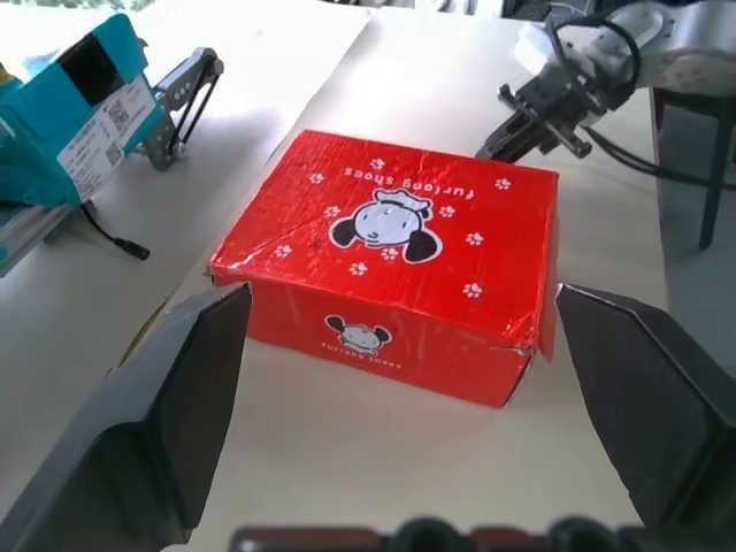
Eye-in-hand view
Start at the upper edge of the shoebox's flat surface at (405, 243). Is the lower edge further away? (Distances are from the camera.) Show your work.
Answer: Normal (right, down, forward): [-0.04, -0.60, -0.80]
Result: No
